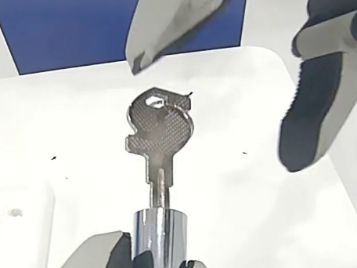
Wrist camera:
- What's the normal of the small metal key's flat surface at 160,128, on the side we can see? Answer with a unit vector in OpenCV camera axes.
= (0.04, -0.38, -0.92)
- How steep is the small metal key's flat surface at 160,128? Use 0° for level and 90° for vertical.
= 26 degrees
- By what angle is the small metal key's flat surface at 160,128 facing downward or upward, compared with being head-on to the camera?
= upward by 23 degrees
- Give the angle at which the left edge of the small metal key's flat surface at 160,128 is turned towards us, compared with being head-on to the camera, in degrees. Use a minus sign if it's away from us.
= 0
